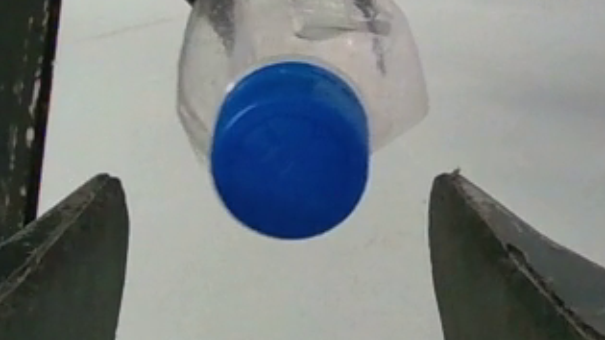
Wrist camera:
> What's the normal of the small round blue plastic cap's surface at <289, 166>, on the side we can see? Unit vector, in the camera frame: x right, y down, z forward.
x=-0.04, y=0.29, z=-0.96
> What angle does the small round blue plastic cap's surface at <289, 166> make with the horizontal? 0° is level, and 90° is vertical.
34°
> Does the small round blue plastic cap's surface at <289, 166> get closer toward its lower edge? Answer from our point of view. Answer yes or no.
no
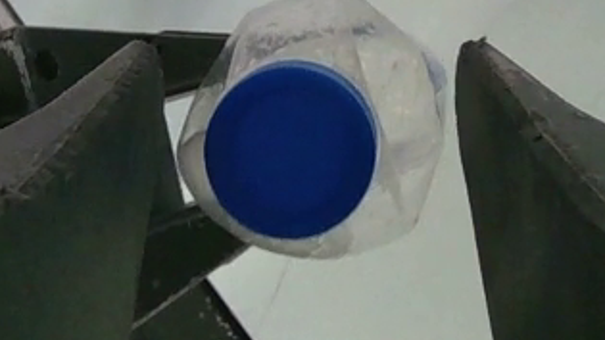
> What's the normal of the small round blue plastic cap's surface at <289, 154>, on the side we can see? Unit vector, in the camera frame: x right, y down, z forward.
x=-0.18, y=0.12, z=-0.98
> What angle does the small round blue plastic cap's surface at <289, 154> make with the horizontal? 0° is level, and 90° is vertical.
27°
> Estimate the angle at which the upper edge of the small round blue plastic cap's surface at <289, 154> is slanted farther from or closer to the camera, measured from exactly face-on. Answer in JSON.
{"direction": "closer", "degrees": 6}
